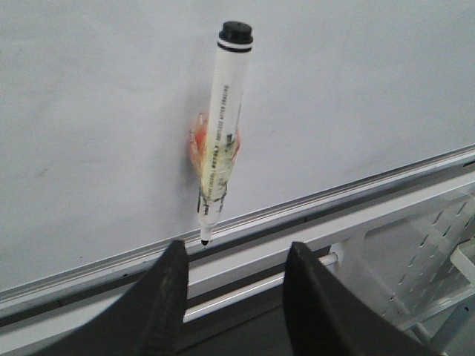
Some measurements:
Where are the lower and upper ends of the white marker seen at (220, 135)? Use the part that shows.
(204, 244) and (237, 21)
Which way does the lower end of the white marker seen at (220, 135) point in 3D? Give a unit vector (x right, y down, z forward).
x=-0.15, y=0.79, z=0.59
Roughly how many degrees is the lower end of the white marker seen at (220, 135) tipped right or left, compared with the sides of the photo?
8° left
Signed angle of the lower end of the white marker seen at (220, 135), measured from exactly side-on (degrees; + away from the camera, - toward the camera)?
33
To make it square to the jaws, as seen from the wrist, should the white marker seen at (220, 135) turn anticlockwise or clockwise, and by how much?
turn it 6° anticlockwise
